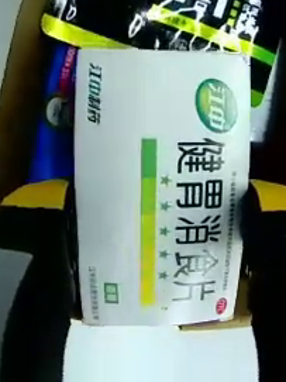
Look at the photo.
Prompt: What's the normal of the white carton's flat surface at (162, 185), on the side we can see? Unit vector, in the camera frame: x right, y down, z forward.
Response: x=0.05, y=0.23, z=-0.97

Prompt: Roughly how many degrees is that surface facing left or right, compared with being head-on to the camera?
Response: 7° right

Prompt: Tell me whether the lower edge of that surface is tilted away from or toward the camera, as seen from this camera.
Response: away from the camera

